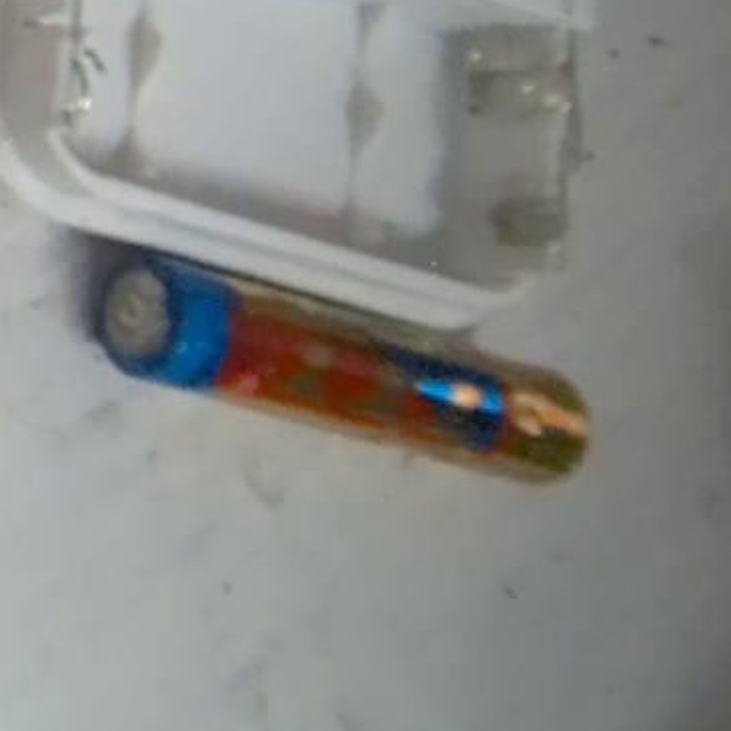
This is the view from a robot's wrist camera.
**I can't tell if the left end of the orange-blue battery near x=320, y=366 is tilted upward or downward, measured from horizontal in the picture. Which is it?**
Upward

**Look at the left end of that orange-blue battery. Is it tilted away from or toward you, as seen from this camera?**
Toward me

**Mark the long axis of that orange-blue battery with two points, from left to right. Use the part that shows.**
x=98, y=300 and x=586, y=446

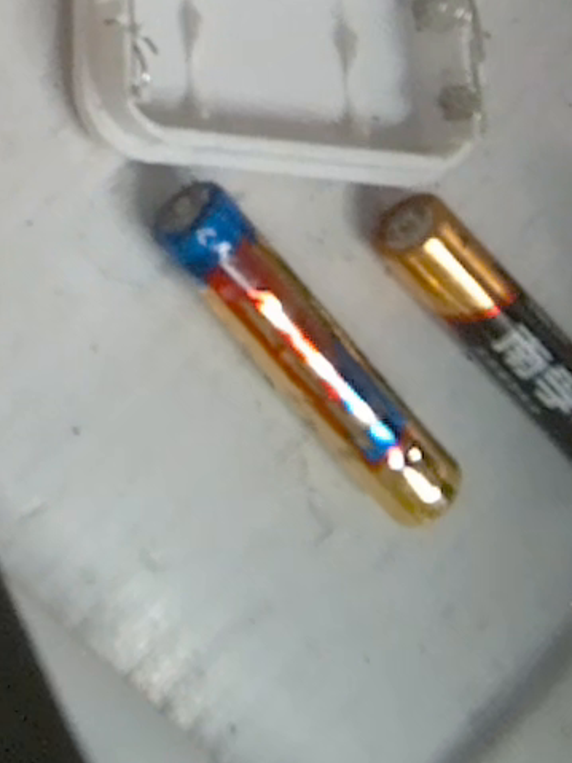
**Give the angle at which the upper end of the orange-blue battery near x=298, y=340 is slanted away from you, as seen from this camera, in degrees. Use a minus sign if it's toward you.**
-31

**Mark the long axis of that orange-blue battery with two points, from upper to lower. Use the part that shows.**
x=177, y=193 and x=441, y=514

